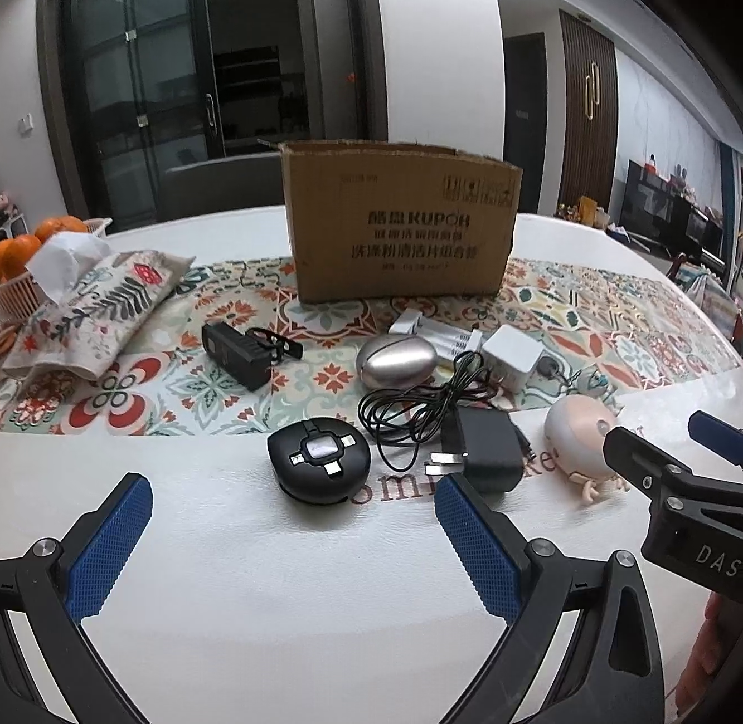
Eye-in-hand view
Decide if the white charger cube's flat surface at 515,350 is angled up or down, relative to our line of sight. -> up
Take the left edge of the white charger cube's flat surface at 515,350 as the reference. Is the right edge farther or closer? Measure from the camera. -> farther
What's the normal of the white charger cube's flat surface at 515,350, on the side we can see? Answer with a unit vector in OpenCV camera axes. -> x=0.08, y=-0.76, z=-0.64
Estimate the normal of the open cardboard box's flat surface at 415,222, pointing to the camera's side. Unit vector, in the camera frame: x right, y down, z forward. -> x=0.24, y=0.67, z=-0.70
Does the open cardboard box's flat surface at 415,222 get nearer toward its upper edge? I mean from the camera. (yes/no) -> yes
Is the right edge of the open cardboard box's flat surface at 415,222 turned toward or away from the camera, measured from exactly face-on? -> away
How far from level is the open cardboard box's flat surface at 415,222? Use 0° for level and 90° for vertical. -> 88 deg
